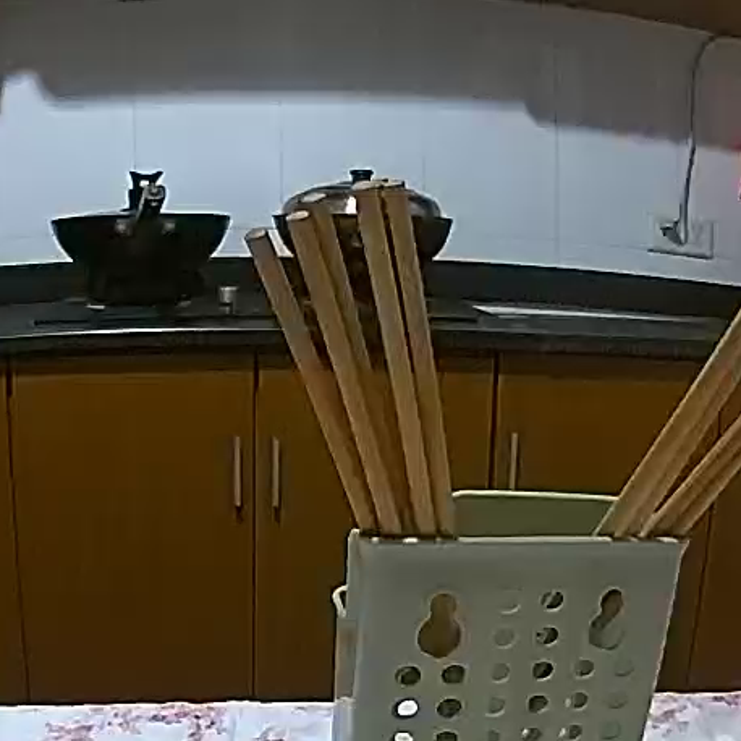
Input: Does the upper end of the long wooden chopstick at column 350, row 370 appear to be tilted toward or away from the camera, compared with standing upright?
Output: Toward the camera
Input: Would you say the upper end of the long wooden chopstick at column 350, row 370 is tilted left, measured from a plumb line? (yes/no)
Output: Yes
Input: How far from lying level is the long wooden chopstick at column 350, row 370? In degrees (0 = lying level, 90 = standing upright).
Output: 63 degrees
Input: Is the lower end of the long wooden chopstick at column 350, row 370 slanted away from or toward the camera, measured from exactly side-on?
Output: Away from the camera
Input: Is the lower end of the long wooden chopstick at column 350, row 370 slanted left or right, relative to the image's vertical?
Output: Right
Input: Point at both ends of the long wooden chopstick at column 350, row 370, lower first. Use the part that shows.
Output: column 391, row 532 and column 305, row 209
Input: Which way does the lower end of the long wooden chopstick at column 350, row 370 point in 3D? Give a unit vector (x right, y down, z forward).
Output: (0.21, 0.85, 0.48)
